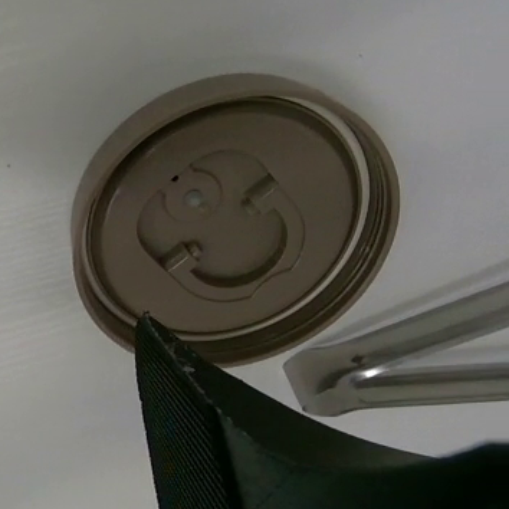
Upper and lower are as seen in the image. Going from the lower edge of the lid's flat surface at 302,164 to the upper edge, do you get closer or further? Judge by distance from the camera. closer
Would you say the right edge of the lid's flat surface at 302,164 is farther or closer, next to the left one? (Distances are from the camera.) farther
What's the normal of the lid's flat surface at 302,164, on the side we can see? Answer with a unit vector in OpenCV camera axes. x=0.33, y=0.56, z=-0.76
